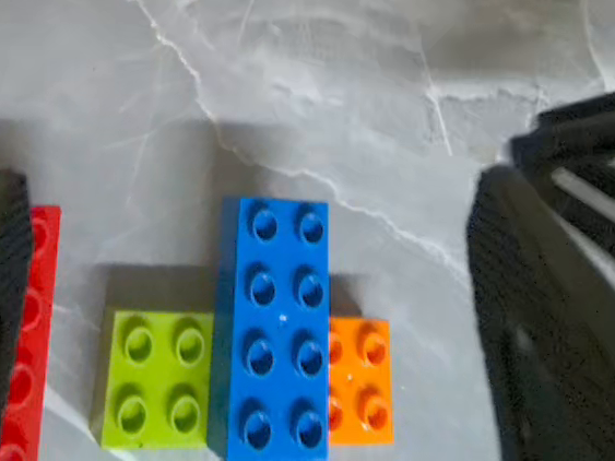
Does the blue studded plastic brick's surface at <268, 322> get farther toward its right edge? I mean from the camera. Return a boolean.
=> True
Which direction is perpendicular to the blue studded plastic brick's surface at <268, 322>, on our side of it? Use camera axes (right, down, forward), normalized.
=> x=0.39, y=0.02, z=-0.92
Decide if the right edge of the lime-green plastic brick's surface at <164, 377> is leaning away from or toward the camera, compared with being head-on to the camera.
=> Away.
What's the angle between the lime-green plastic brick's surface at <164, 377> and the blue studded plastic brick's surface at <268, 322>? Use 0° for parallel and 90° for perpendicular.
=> 2 degrees.
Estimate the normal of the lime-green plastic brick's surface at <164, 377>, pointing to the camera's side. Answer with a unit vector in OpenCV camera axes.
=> x=0.40, y=-0.01, z=-0.92
